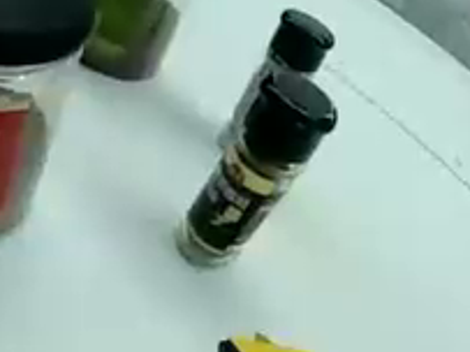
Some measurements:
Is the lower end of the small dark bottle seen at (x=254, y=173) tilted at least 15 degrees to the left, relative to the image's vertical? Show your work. Ends: lower (x=189, y=260); upper (x=313, y=82)
Result: yes
